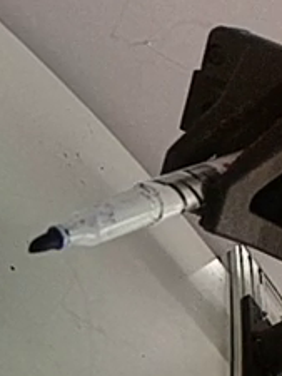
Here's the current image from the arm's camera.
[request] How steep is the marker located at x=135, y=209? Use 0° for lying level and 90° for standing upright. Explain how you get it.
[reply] Ends: left x=31, y=255; right x=240, y=164
Axis, right to left (right, down, forward): (-0.62, 0.26, -0.74)
Up: (0.76, -0.55, -0.35)
Result: 21°
